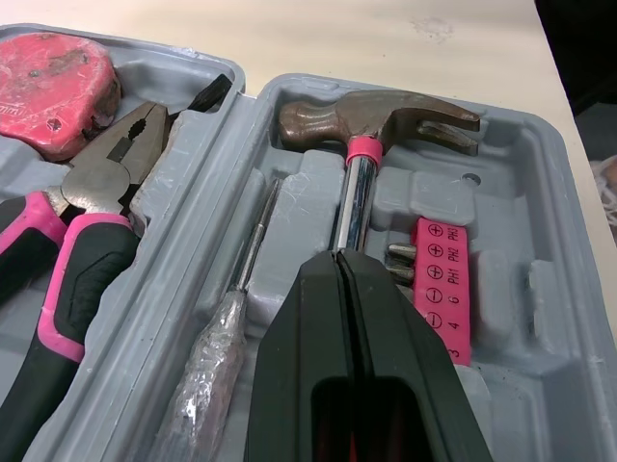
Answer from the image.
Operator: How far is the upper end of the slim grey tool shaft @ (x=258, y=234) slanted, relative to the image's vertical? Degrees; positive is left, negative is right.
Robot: -20
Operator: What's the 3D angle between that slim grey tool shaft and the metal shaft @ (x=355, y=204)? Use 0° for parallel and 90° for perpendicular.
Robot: 5 degrees
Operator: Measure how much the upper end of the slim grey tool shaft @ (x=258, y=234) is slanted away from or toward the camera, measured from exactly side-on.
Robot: away by 33 degrees
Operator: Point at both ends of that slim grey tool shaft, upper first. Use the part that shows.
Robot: (x=278, y=179) and (x=238, y=289)
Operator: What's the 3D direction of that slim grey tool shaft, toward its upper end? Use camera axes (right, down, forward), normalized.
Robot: x=0.21, y=-0.79, z=0.57
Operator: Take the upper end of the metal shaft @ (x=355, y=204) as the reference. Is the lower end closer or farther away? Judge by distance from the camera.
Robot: closer
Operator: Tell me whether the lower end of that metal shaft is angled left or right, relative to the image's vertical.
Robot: left
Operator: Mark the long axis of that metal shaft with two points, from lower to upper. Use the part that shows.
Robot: (x=347, y=251) and (x=364, y=156)
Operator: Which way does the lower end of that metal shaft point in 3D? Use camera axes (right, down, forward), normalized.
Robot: x=-0.21, y=0.85, z=-0.49
